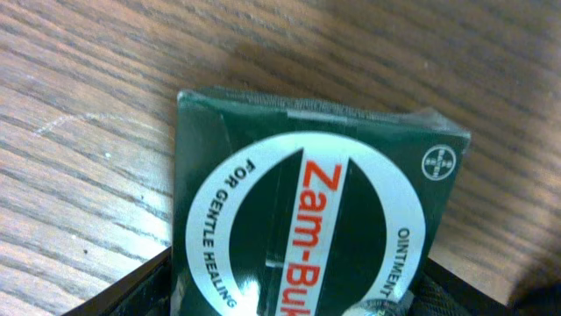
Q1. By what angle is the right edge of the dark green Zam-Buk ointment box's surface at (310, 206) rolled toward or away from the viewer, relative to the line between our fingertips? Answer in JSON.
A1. {"direction": "away", "degrees": 1}

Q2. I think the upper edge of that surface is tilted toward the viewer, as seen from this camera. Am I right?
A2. Yep

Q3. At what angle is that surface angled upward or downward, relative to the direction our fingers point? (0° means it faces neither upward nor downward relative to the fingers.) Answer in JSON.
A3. {"direction": "up", "degrees": 10}

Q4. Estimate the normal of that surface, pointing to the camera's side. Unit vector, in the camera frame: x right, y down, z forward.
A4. (0.01, 0.27, -0.96)

